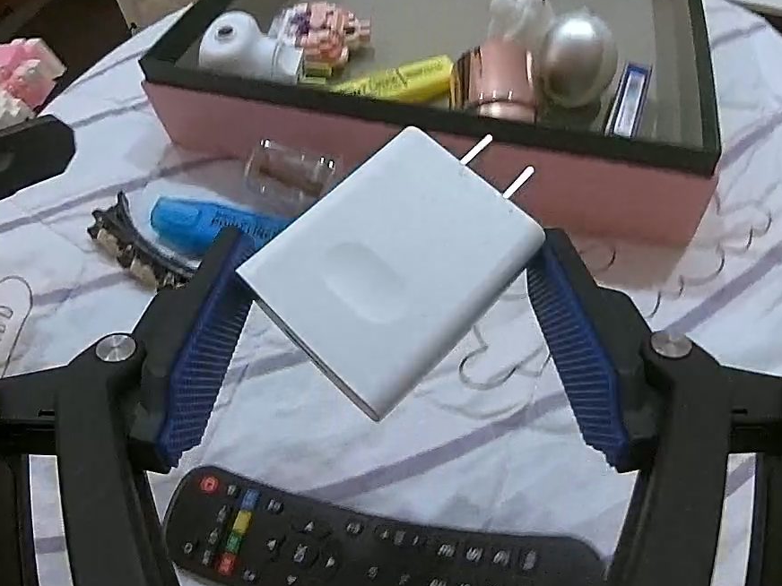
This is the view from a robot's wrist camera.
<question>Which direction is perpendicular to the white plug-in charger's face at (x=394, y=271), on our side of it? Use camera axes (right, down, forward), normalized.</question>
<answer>[0.02, -0.25, -0.97]</answer>
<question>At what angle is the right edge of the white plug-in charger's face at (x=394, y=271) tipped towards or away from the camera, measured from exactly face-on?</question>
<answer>Away by 2 deg.</answer>
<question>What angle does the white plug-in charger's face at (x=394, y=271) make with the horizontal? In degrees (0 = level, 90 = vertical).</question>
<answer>15 deg.</answer>
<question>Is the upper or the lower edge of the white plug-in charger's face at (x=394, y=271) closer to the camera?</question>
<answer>Lower.</answer>
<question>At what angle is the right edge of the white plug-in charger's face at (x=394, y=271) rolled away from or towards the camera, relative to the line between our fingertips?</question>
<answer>Away by 1 deg.</answer>
